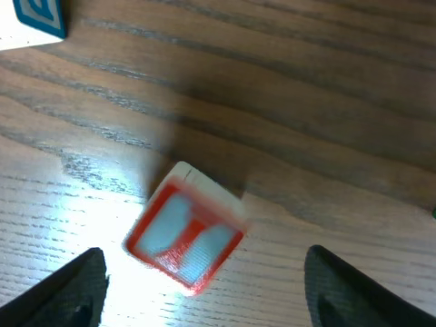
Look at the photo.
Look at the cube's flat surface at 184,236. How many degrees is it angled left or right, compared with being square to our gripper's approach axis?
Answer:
Left by 1 degree.
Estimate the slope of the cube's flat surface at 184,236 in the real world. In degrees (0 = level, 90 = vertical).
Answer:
16 degrees.
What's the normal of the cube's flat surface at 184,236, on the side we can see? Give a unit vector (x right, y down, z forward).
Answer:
(0.04, -0.06, -1.00)
